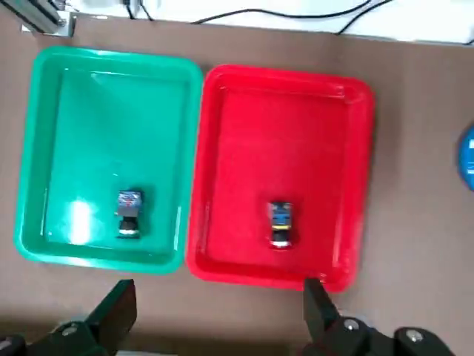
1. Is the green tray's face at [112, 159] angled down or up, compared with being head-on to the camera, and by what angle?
up by 4 degrees
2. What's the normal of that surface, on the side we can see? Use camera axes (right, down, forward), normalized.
[0.01, -0.01, -1.00]
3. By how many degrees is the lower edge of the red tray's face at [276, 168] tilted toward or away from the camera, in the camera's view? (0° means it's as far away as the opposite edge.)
toward by 3 degrees
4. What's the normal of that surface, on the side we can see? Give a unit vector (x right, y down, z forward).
[0.00, -0.01, -1.00]
